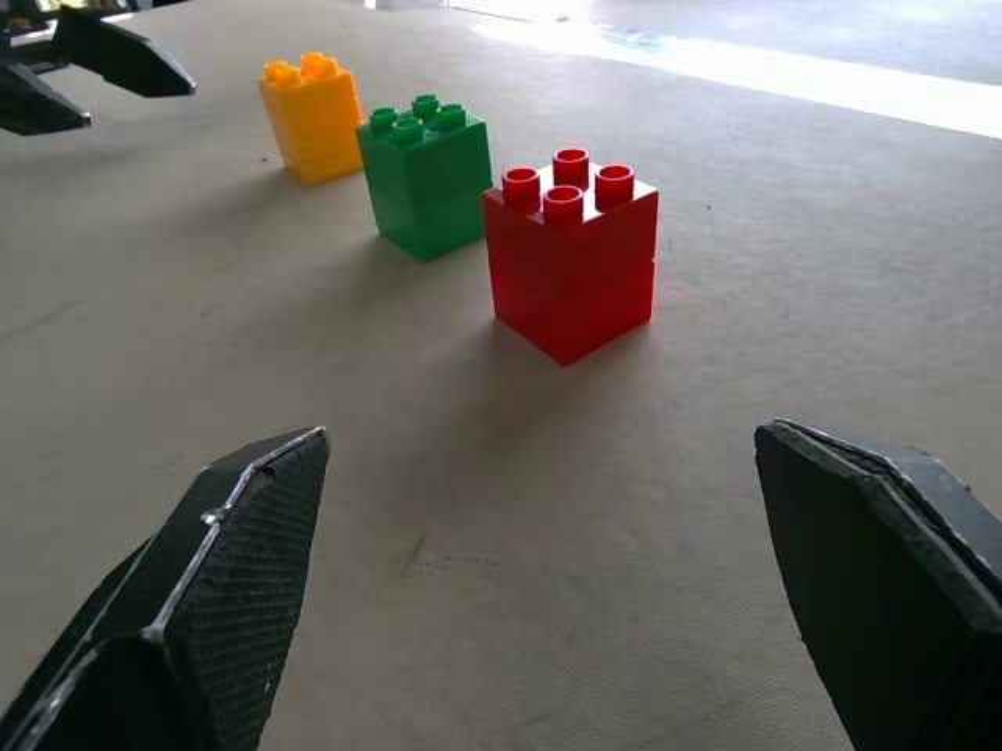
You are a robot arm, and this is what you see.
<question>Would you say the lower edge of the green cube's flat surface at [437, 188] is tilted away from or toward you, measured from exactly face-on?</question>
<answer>Away</answer>
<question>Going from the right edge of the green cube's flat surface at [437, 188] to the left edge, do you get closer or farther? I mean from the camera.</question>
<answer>Closer</answer>
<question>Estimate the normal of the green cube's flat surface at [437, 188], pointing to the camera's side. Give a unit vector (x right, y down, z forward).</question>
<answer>(0.58, 0.48, -0.66)</answer>
